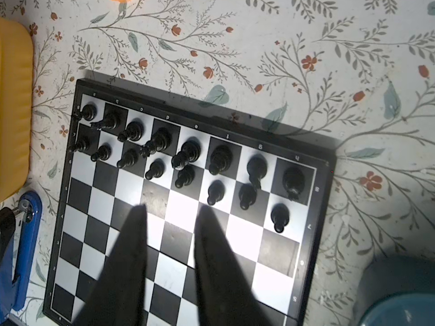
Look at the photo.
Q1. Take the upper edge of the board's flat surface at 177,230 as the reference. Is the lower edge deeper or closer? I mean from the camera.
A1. Deeper.

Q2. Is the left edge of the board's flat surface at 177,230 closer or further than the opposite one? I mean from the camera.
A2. Further.

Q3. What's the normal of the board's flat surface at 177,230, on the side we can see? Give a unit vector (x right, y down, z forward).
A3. (-0.25, 0.30, -0.92)

